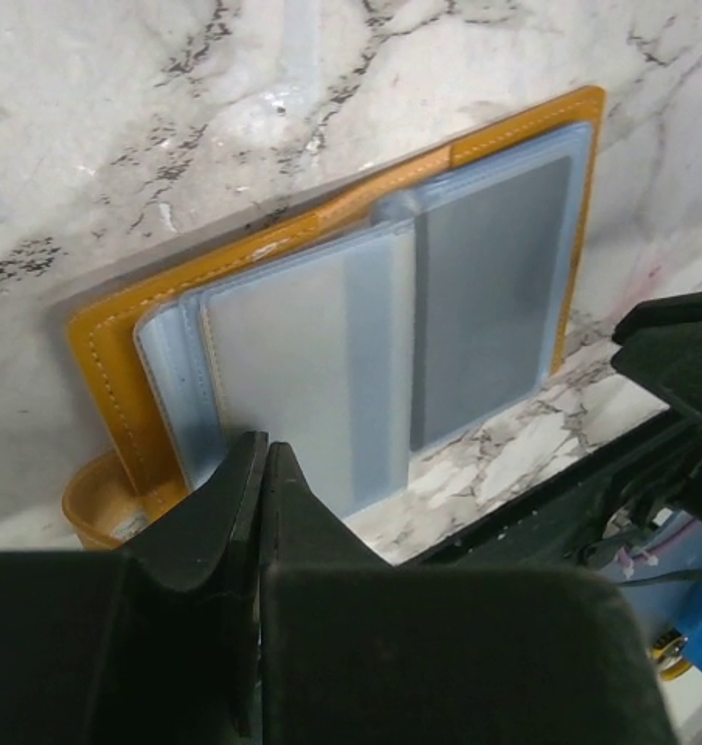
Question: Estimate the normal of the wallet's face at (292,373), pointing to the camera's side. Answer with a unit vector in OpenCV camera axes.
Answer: x=0.60, y=0.45, z=-0.66

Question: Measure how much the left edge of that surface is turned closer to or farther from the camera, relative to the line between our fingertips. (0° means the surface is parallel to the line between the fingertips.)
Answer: 32° closer

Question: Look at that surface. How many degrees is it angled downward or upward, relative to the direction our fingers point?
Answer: 17° up

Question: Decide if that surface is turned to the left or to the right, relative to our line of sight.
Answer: right

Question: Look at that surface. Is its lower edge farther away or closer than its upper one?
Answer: farther away

